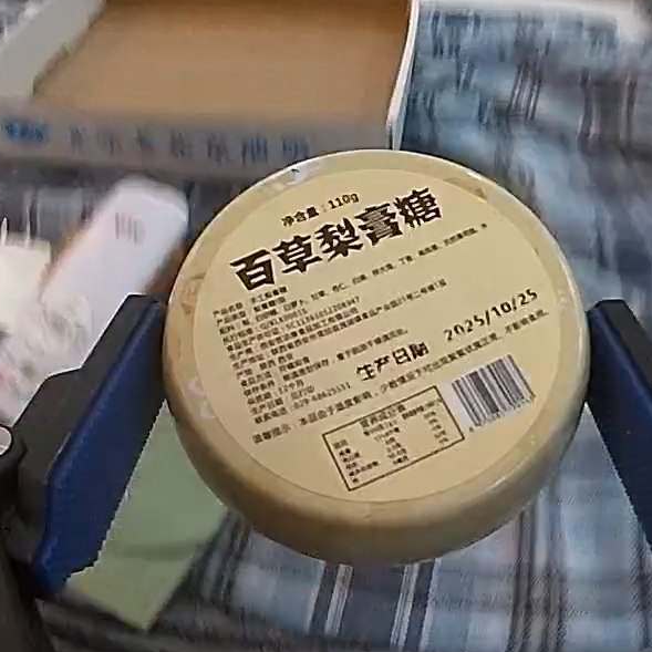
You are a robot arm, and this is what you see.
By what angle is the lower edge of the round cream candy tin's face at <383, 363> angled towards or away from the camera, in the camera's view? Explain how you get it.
Normal (right, down, forward): x=-0.08, y=-0.42, z=-0.90
Result: 22 degrees towards.
